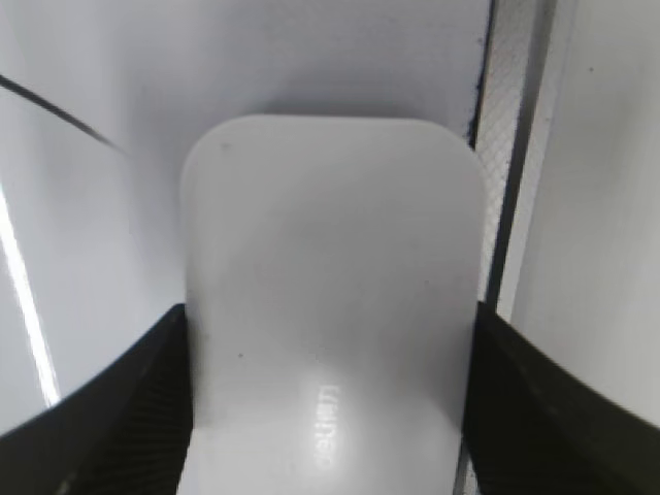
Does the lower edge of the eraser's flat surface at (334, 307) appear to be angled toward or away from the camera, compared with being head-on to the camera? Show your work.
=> Normal (right, down, forward): x=0.00, y=0.24, z=-0.97
Result: away
